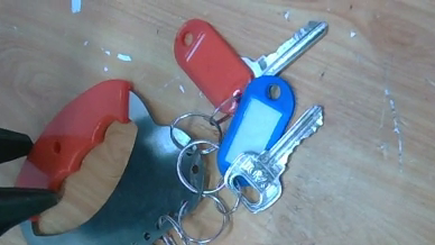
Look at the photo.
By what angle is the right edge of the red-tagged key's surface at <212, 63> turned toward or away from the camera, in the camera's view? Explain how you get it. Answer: Normal (right, down, forward): (-0.57, -0.10, -0.82)
Result: 36 degrees toward the camera
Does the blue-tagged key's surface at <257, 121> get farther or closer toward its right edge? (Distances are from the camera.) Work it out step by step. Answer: Normal (right, down, forward): (-0.44, -0.02, -0.90)
Result: closer
